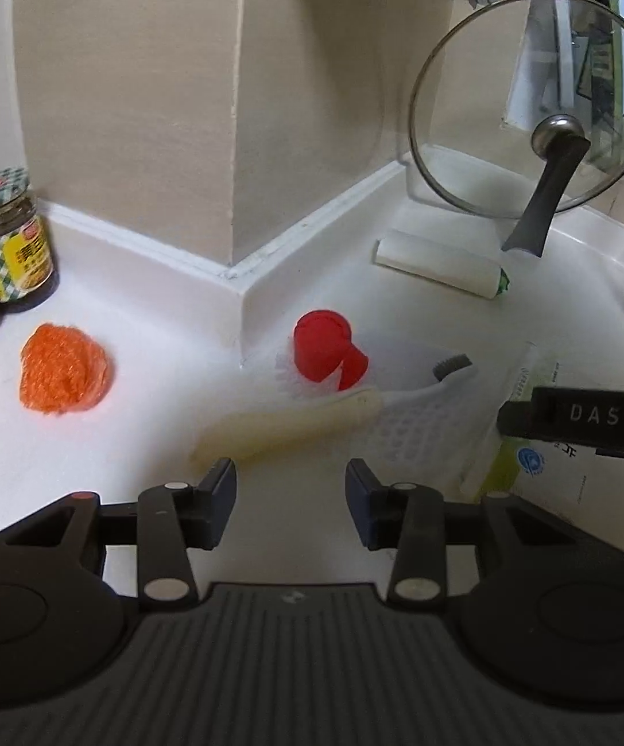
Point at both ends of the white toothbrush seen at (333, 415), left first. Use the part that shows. (188, 449) and (476, 376)
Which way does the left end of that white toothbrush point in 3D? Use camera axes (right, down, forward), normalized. x=-0.94, y=0.21, z=-0.26
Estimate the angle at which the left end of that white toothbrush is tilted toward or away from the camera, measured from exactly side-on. 19 degrees toward
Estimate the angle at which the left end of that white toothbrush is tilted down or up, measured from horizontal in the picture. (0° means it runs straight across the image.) 14 degrees down
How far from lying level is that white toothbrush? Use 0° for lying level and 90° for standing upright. 4 degrees
